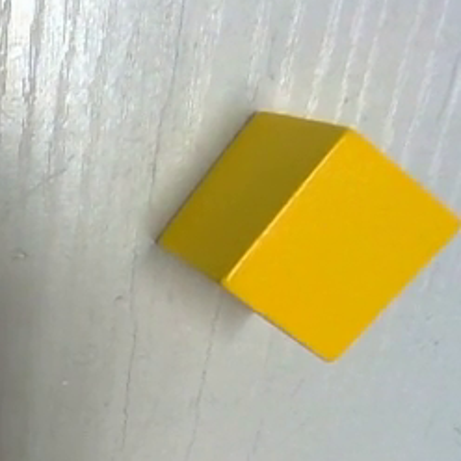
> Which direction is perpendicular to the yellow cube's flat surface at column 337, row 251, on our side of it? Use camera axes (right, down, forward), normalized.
[0.42, 0.24, -0.88]
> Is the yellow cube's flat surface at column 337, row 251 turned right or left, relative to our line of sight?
Right.
